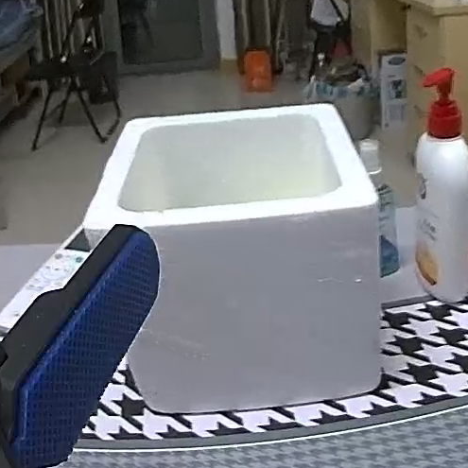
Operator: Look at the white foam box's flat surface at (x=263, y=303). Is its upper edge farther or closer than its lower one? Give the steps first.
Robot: Normal (right, down, forward): [0.01, 0.52, -0.85]
Result: closer
